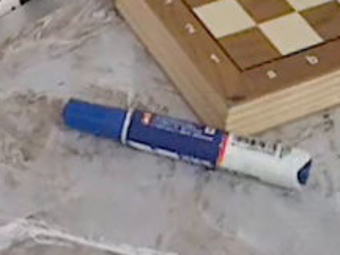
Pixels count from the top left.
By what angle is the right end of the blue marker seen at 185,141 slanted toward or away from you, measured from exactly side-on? 7 degrees toward.
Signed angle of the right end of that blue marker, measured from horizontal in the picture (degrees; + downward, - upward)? 14
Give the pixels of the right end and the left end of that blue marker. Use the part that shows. 311,173 and 65,110
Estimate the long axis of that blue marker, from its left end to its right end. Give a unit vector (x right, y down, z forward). [0.96, 0.24, -0.13]
